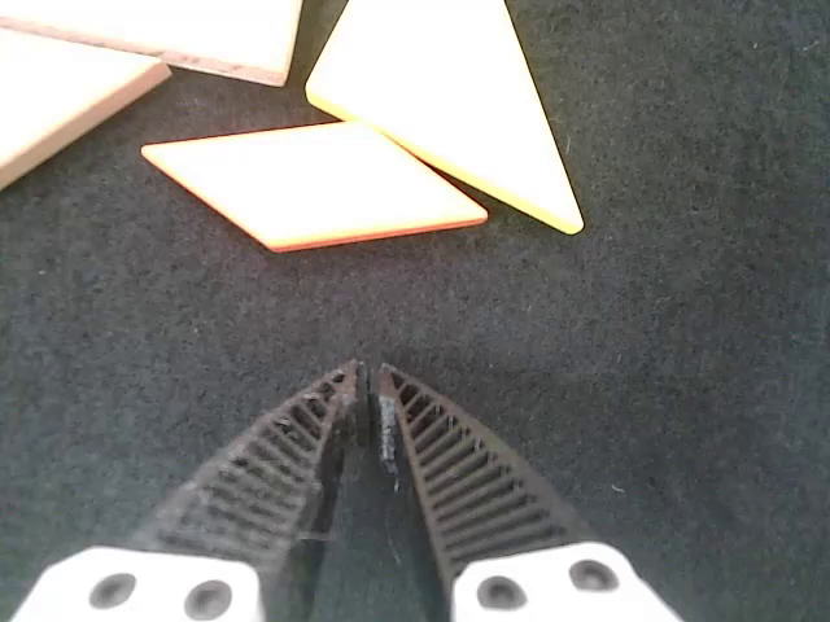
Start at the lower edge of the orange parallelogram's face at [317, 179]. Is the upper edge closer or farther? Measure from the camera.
farther
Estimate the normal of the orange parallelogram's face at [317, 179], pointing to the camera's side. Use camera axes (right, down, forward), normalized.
(0.13, -0.10, -0.99)
